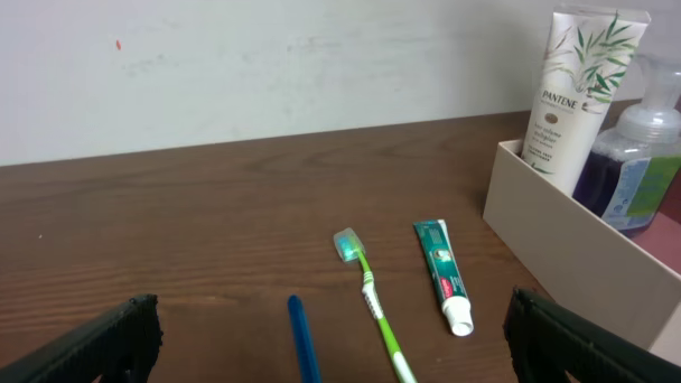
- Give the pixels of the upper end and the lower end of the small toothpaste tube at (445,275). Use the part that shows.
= (428,219) and (464,335)
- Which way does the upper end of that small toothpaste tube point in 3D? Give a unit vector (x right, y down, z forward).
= x=0.02, y=-0.55, z=0.84
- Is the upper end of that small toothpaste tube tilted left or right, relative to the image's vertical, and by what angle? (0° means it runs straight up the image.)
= 17° left
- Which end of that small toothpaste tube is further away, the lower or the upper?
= the upper end
